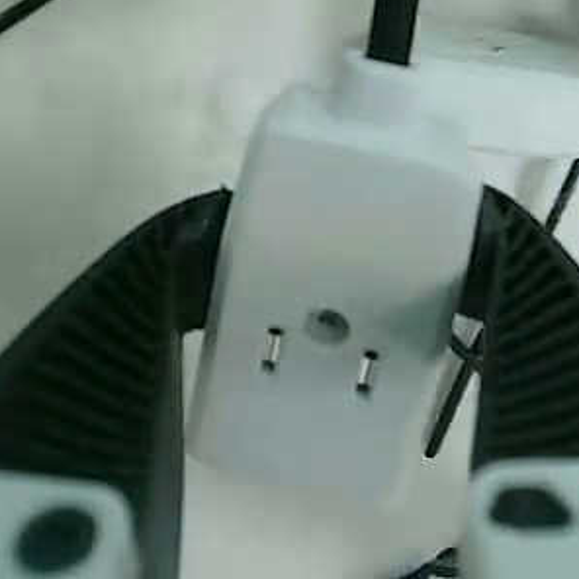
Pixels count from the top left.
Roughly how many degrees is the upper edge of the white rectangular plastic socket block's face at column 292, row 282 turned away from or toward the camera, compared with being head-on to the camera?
23 degrees toward the camera.

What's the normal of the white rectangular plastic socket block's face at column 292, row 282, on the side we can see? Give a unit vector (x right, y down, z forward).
x=-0.10, y=0.39, z=-0.91

